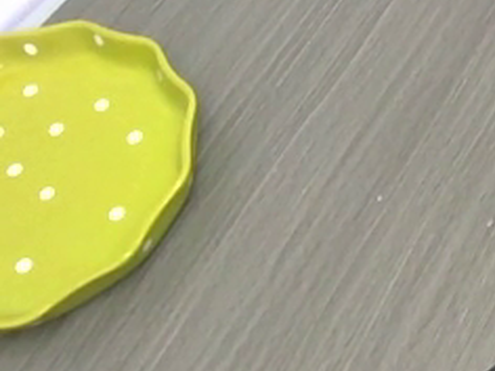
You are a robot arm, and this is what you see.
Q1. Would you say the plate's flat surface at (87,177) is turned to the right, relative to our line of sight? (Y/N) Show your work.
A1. Normal (right, down, forward): (-0.42, -0.50, -0.76)
Result: N

